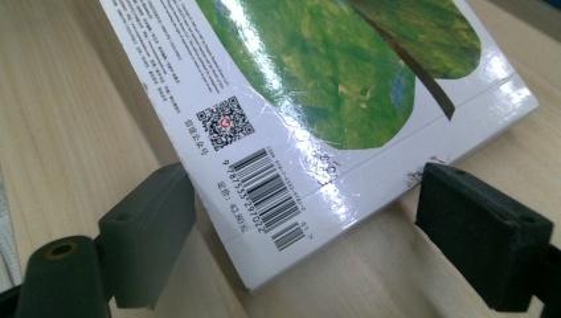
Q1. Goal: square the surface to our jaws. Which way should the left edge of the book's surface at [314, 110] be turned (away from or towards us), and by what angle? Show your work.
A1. Normal (right, down, forward): [0.07, -0.24, -0.97]
Line between the fingertips: [1.00, 0.01, 0.01]
Result: Turn it away from us by 3°.

